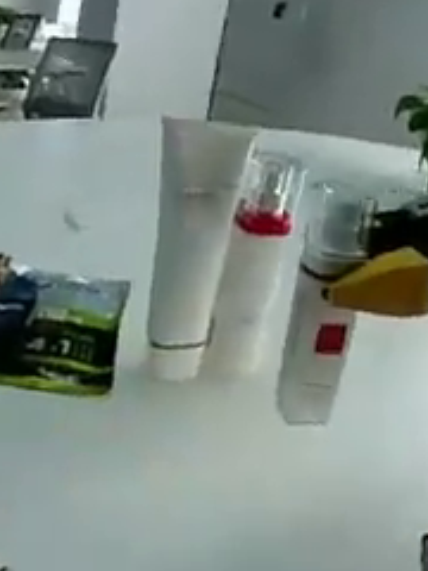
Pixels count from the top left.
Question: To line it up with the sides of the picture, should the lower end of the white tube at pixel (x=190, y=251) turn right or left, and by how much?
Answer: turn it 8° right

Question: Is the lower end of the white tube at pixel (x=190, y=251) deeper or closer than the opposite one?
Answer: deeper

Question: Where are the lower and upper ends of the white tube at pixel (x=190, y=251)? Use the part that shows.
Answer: (x=172, y=380) and (x=209, y=122)

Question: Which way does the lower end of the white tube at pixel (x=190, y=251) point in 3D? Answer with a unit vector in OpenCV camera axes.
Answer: x=-0.15, y=0.88, z=0.45

